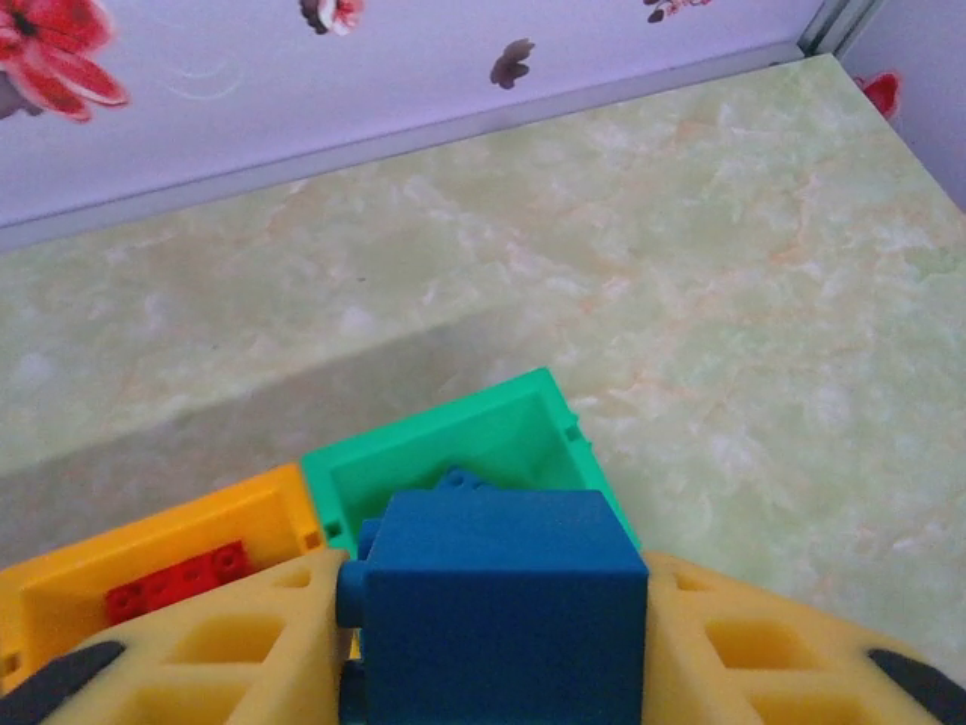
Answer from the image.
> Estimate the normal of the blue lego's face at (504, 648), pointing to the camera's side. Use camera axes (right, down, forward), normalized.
(0.04, 0.11, -0.99)
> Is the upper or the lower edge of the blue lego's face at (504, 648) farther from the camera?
The lower edge
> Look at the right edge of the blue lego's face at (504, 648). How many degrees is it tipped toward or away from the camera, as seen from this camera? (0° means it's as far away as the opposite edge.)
Away from the camera by 5°
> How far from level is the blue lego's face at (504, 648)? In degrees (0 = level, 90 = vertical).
30°
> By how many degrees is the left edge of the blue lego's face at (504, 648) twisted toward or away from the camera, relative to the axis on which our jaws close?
Toward the camera by 3°
